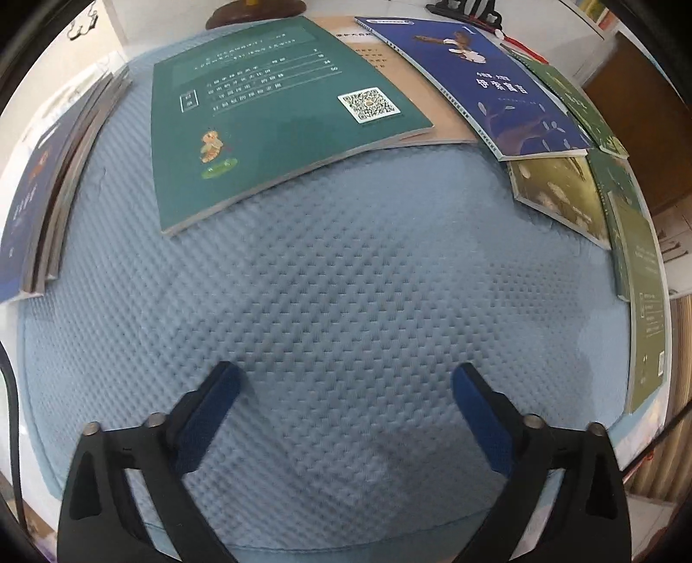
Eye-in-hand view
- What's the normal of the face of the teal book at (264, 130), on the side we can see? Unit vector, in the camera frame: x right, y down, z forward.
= [0.11, -0.20, -0.97]
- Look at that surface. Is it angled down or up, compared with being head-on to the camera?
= up
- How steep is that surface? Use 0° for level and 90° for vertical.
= 2 degrees
